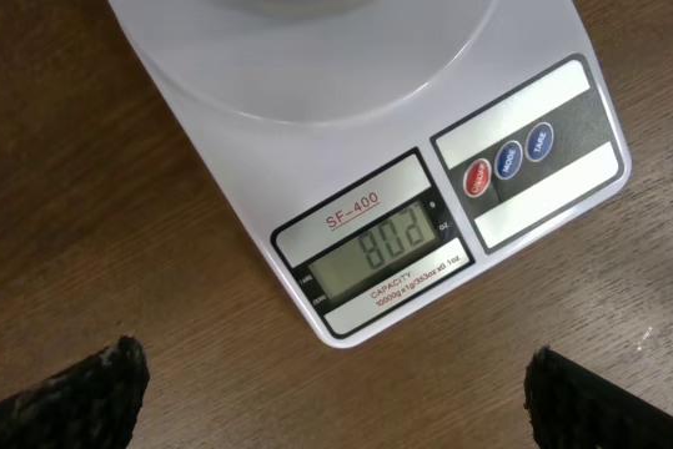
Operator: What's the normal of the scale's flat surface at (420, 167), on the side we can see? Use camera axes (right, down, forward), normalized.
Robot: (0.09, 0.21, -0.97)
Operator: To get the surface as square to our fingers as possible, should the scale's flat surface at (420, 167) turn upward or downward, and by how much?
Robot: turn it 14 degrees down
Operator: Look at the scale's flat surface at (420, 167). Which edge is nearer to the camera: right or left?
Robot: left
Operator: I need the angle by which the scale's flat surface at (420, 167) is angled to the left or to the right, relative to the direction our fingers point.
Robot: 6 degrees right
